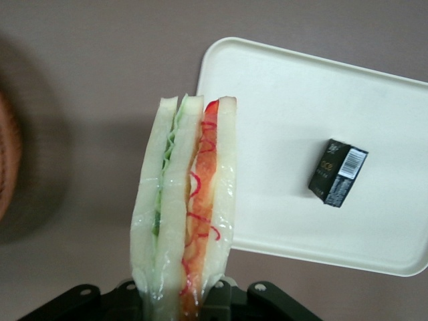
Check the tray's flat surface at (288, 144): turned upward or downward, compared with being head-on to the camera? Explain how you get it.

Normal (right, down, forward): x=0.03, y=0.22, z=-0.98
Result: down

